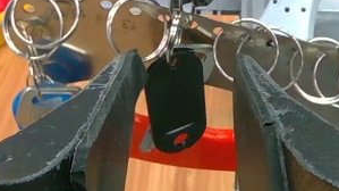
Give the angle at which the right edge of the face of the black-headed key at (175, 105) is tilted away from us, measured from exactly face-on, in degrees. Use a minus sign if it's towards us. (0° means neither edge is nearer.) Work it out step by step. Normal (right, down, forward): [0.08, 0.46, -0.89]
Result: 6
